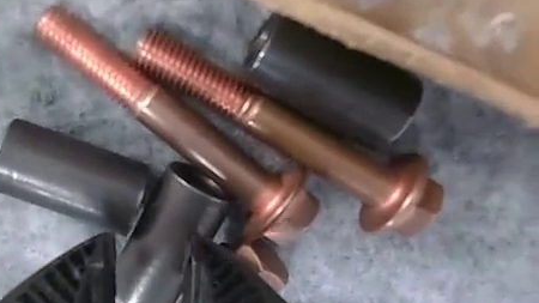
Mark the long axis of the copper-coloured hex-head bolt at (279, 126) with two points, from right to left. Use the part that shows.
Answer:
(433, 219) and (139, 42)
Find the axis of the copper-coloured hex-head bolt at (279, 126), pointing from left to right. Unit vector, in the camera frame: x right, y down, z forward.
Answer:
x=0.84, y=0.52, z=0.13
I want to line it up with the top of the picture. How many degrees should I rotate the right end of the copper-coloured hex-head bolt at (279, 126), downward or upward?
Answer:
Turn it 31 deg upward
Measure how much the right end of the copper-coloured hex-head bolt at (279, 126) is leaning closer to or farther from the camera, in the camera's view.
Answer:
7 deg farther from the camera
